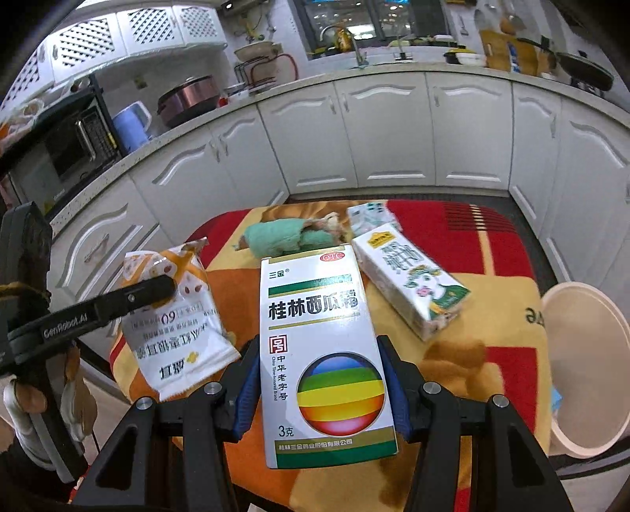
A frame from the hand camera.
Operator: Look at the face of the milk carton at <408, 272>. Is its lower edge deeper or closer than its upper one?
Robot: Closer
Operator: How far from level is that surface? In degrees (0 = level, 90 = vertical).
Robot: 3°
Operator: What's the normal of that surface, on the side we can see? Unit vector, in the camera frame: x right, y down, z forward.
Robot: x=-0.31, y=-0.71, z=-0.64
